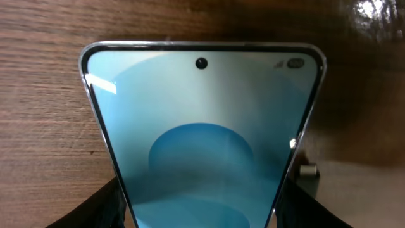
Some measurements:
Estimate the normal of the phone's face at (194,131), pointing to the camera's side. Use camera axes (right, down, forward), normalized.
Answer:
(0.03, 0.47, -0.88)
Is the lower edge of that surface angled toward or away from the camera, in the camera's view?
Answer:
away from the camera
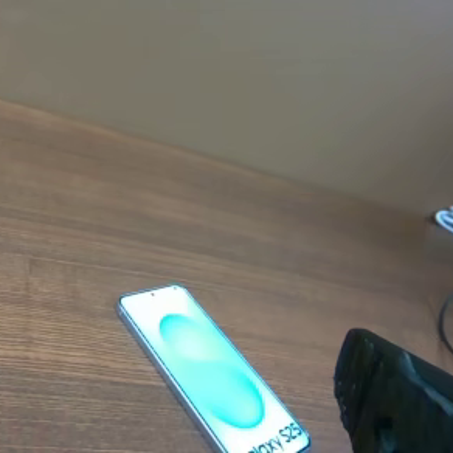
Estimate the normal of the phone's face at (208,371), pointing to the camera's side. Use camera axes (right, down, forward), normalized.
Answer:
(0.45, -0.76, -0.46)
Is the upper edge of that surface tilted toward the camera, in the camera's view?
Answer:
nope
